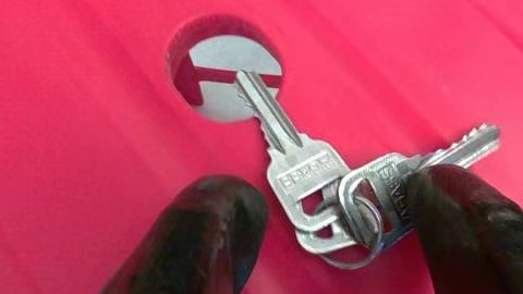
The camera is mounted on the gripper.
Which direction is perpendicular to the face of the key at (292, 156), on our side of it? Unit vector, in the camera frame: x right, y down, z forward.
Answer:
x=-0.09, y=-0.42, z=-0.90
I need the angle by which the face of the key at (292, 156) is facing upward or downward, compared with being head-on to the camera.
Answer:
upward by 24°
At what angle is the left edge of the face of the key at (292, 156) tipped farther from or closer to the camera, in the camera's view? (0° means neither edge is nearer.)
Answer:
farther from the camera by 1°
